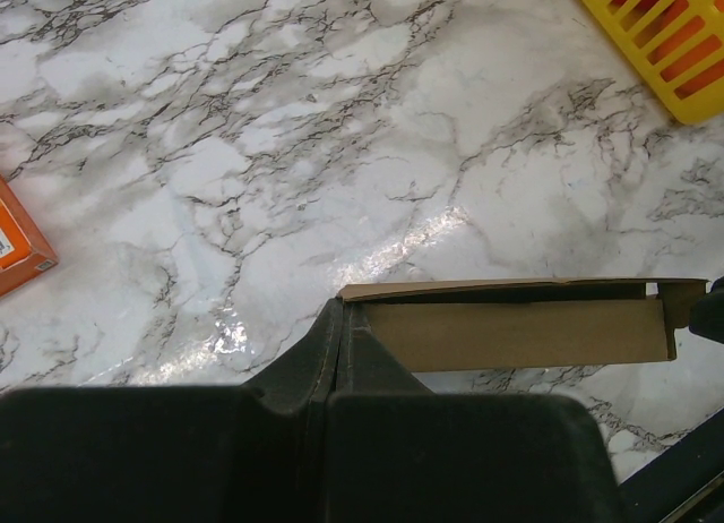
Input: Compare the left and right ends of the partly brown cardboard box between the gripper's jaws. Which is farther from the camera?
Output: right
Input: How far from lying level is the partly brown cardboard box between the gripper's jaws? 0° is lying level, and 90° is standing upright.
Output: 2 deg
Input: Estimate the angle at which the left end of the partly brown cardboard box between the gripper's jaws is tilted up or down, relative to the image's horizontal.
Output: down by 1 deg
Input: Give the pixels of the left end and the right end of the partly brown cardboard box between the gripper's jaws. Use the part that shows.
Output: column 339, row 326 and column 711, row 321
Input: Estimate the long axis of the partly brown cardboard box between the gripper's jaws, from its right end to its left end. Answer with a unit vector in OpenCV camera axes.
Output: x=-0.99, y=-0.01, z=-0.17
